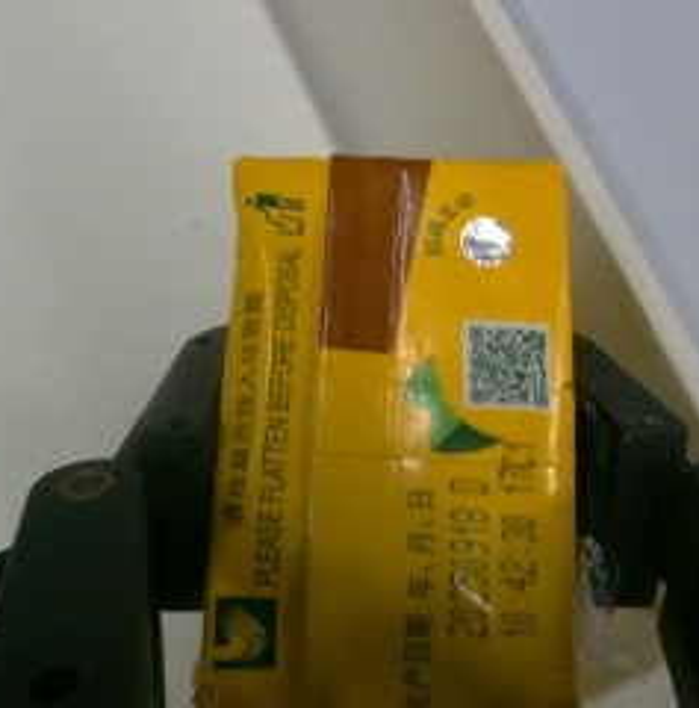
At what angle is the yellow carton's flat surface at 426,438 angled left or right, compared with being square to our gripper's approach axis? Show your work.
Normal (right, down, forward): (-0.02, -0.20, -0.98)
Fingers: (-0.01, -0.31, 0.95)
Result: left by 2 deg
